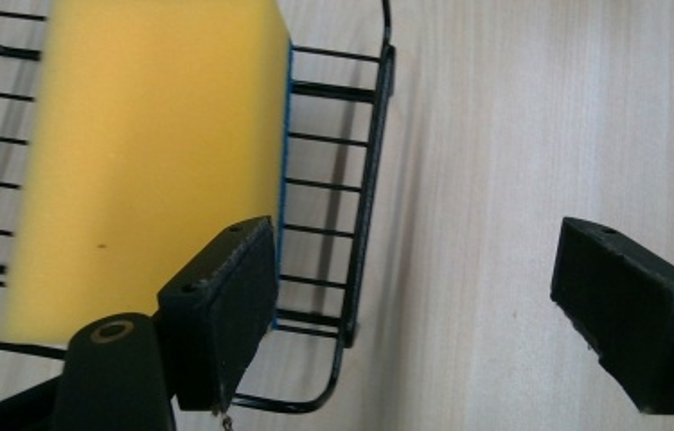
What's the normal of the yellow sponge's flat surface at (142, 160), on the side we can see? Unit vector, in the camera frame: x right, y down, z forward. (-0.11, -0.14, -0.98)
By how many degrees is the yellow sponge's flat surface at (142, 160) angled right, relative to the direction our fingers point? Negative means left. 0
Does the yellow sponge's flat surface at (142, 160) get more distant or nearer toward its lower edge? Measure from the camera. Nearer
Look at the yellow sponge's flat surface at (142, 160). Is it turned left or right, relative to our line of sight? Left
